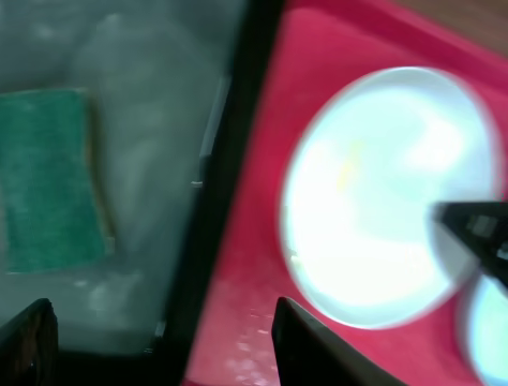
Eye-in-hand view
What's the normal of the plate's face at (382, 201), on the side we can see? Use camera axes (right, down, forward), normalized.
[0.46, 0.16, -0.87]

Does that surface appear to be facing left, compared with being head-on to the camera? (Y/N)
N

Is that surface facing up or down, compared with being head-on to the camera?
down

